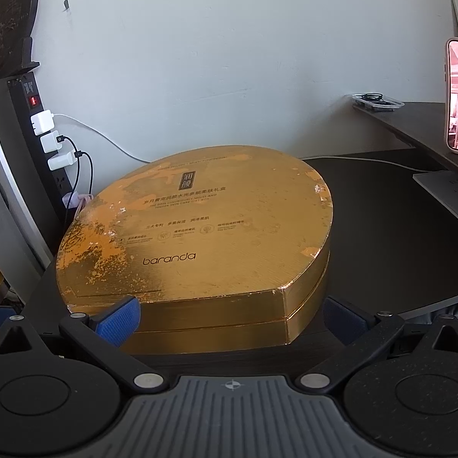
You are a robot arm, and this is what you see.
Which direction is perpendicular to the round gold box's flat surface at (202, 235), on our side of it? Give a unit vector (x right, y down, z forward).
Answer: [-0.19, -0.76, -0.63]
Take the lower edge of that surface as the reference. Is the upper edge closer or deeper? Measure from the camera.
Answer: deeper
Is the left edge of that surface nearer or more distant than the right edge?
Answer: more distant
